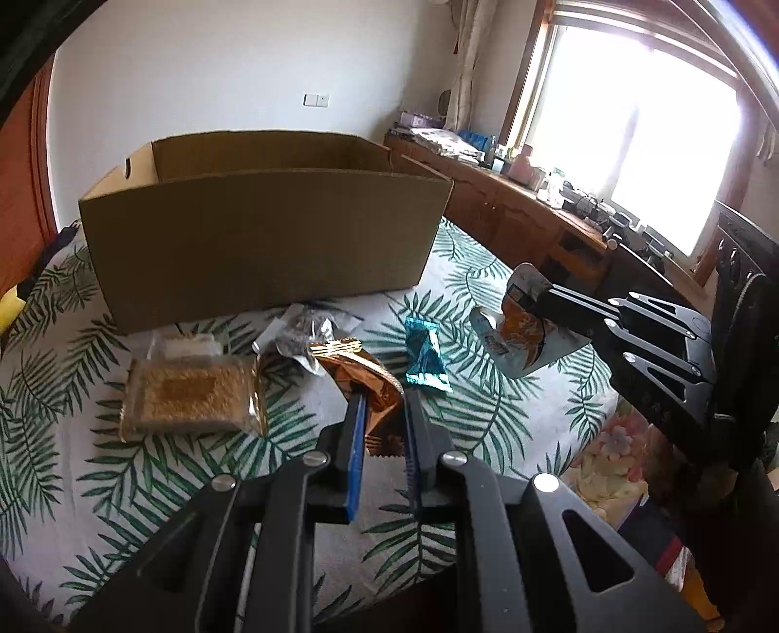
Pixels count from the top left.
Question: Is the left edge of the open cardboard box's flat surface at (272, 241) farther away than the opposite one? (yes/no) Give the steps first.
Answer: Normal (right, down, forward): (0.46, 0.68, -0.57)
Result: No.

